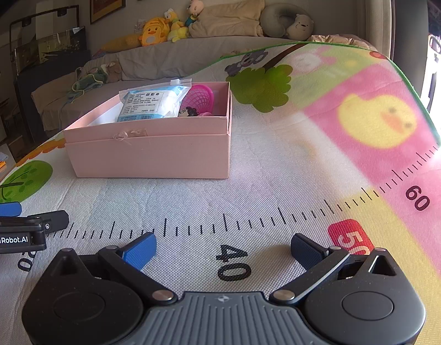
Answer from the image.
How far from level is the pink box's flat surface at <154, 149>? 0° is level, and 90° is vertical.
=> 85°
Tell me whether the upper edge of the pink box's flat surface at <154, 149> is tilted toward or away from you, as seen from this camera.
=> toward
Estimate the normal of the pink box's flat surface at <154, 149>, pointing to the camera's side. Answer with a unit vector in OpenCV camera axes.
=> x=-0.05, y=0.53, z=-0.85
